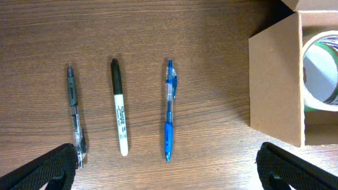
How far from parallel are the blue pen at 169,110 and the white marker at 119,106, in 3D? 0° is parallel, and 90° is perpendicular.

10 degrees.

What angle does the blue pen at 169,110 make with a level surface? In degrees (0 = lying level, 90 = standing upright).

3 degrees.

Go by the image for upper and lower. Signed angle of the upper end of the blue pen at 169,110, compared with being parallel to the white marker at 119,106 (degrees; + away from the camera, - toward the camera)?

3

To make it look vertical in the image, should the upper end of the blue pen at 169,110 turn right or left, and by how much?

Turn it 3 degrees left.

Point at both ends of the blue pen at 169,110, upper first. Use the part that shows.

172,60 and 167,162

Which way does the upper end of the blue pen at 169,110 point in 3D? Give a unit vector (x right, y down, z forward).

[0.05, -1.00, 0.03]

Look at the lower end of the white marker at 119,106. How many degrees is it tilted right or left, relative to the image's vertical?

6 degrees right.

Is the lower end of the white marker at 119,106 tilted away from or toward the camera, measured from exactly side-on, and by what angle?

4 degrees away from the camera.

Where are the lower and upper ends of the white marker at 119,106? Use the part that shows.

125,156 and 114,58

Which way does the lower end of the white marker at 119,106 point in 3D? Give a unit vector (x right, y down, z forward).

[0.11, 0.99, 0.03]

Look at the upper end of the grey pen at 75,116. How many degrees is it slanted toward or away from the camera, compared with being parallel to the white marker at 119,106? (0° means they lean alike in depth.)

1 degree away from the camera.

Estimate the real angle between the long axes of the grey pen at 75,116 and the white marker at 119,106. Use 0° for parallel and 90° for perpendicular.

2 degrees.

